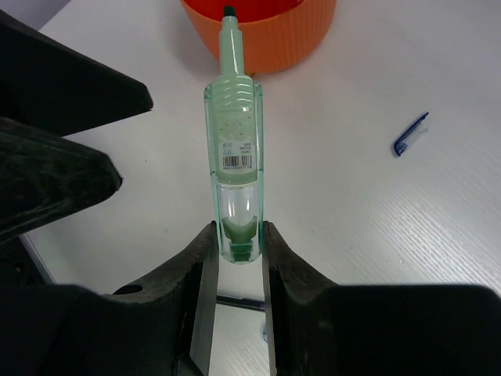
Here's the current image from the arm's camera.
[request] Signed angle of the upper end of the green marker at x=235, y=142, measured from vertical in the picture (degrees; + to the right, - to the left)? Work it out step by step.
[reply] Ends: upper x=227, y=6; lower x=243, y=263
Result: -3
